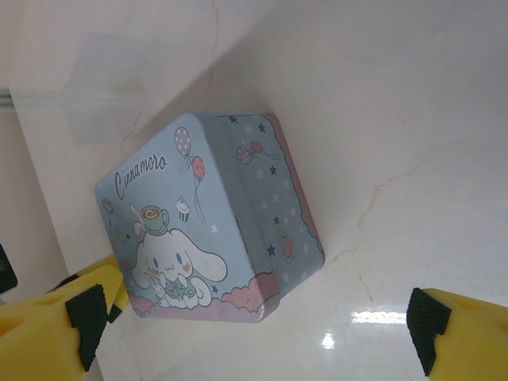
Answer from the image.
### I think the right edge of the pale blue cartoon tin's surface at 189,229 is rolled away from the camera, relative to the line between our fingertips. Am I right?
no

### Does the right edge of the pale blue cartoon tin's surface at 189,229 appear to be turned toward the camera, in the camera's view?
yes

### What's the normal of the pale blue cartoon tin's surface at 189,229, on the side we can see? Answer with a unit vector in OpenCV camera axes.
[-0.63, 0.20, -0.75]

